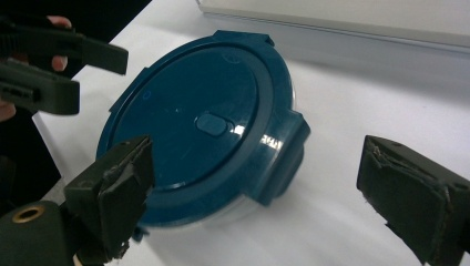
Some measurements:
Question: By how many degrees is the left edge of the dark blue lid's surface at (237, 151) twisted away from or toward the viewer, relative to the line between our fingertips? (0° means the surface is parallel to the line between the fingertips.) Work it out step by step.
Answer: Normal (right, down, forward): [-0.37, -0.48, -0.80]
Line between the fingertips: [1.00, 0.01, 0.01]
Result: away from the viewer by 22°

